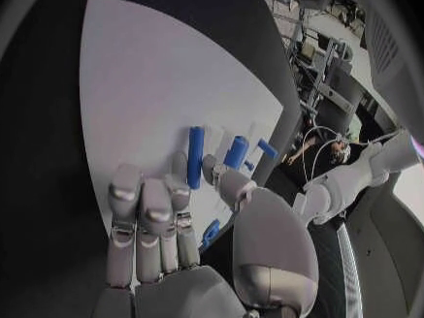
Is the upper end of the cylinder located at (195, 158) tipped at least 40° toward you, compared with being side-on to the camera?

No.

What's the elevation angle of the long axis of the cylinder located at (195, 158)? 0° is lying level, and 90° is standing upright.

12°.

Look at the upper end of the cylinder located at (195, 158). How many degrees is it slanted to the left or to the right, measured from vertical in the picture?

To the right by 4°.

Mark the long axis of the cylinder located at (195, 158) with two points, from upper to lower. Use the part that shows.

(197, 126) and (193, 189)

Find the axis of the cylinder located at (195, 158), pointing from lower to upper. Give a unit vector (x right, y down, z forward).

x=0.13, y=-0.91, z=-0.39

